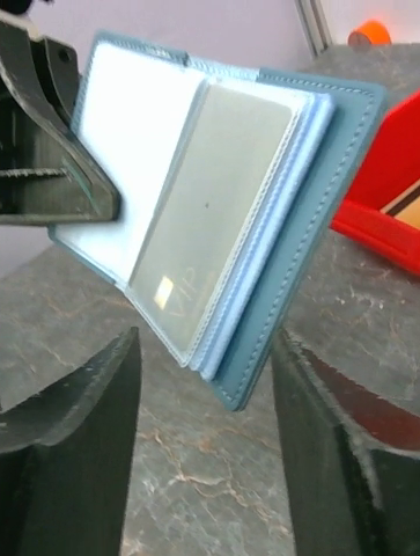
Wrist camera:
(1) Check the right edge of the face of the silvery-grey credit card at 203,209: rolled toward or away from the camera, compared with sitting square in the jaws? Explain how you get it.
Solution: Normal (right, down, forward): (-0.74, -0.05, -0.67)
Line between the fingertips: (1.00, 0.00, 0.00)
Result: Toward the camera.
